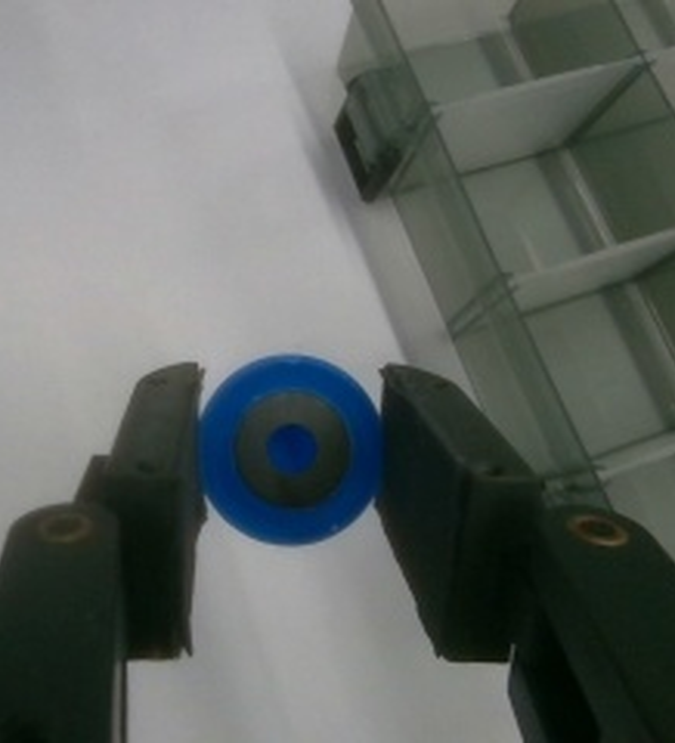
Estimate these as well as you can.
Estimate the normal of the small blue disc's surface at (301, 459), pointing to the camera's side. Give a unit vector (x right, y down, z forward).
x=0.08, y=0.01, z=-1.00
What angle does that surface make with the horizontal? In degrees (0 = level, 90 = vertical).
17 degrees.
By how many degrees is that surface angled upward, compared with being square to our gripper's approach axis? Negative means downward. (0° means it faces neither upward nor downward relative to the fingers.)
17
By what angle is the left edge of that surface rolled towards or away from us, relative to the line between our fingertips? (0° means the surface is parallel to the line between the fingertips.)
Away by 5 degrees.
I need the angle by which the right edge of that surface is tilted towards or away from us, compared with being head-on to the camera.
Away by 1 degree.
